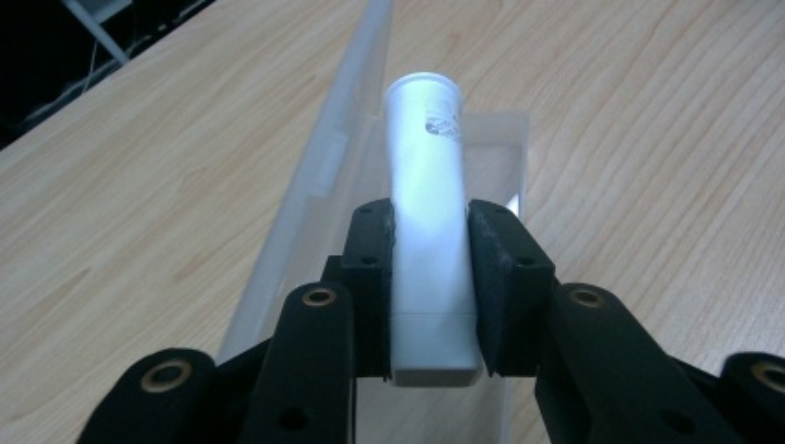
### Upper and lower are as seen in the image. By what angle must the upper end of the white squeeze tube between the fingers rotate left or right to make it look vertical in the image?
Turn it 3 degrees right

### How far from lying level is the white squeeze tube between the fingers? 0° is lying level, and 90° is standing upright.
6 degrees

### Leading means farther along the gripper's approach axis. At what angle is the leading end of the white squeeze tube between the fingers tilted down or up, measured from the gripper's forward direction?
44 degrees up

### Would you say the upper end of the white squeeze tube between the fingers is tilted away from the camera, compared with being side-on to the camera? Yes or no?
Yes

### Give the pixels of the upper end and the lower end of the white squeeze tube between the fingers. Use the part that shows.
[424, 72] and [438, 385]

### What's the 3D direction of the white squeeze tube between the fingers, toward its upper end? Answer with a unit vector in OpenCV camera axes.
[0.00, -0.89, 0.45]

